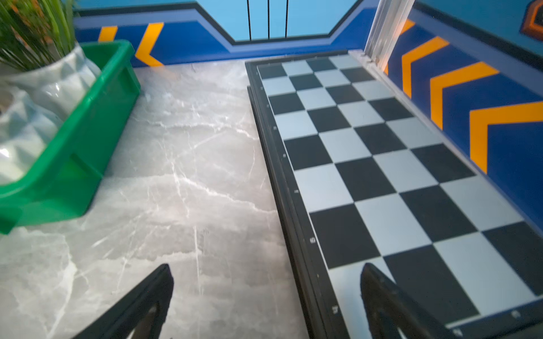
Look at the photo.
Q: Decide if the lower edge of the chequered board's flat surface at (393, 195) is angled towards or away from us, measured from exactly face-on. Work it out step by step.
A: Normal (right, down, forward): [0.00, -0.61, -0.79]
Result: towards us
